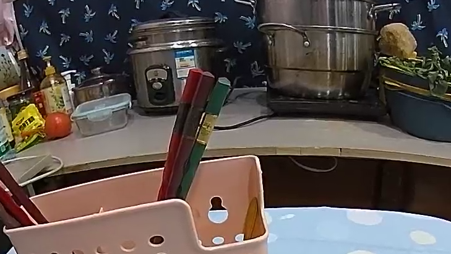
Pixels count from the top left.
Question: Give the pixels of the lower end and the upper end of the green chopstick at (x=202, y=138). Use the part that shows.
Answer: (x=181, y=198) and (x=225, y=78)

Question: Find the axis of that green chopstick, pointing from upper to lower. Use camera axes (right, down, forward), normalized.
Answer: [-0.34, 0.89, 0.30]

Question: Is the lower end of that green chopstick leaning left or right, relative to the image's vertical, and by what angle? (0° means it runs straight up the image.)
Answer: 20 deg left

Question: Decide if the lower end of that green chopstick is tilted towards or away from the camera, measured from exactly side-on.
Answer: away from the camera

